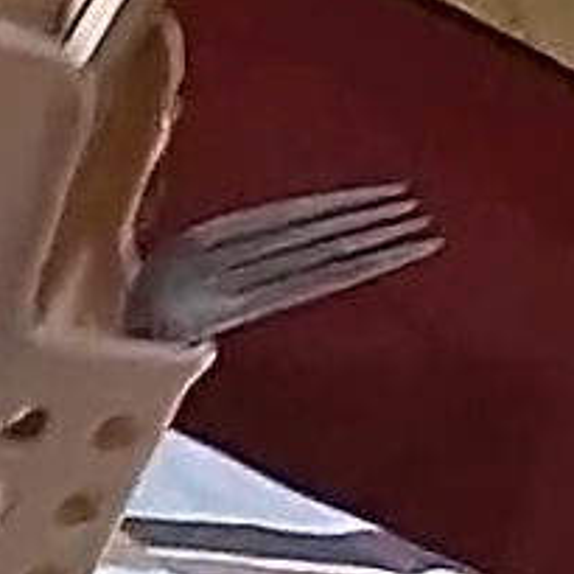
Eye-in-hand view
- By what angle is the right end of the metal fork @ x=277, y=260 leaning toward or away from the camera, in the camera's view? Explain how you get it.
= Ends: right x=431, y=212; left x=122, y=309
Axis, left to right (right, down, forward): (0.95, -0.30, -0.05)
Result: 3 deg toward.
